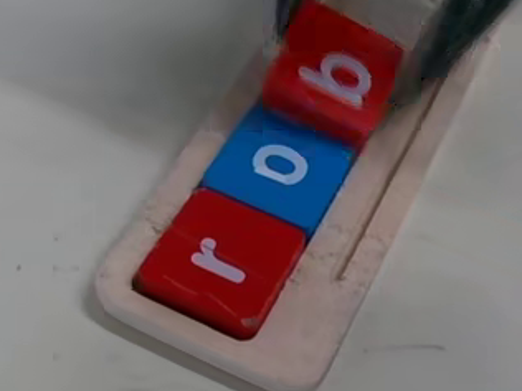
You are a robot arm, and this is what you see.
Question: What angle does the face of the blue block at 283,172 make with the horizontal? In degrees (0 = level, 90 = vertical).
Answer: 3 degrees

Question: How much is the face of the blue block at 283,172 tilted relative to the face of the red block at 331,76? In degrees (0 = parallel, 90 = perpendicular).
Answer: 9 degrees

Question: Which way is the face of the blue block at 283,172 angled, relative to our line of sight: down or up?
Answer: Up

